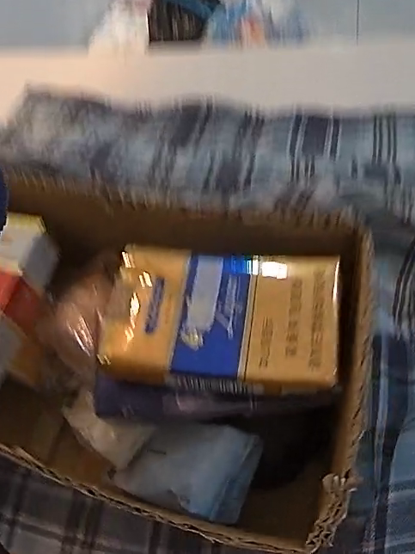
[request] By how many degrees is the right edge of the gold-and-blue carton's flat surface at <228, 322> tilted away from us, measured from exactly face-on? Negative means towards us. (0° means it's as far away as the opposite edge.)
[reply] -7
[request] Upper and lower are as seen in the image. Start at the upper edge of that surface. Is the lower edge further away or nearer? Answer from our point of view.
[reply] Nearer.
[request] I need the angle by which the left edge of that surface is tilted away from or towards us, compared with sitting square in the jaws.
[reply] Away by 8 degrees.
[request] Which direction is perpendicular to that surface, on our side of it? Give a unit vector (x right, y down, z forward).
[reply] [-0.15, -0.40, -0.90]
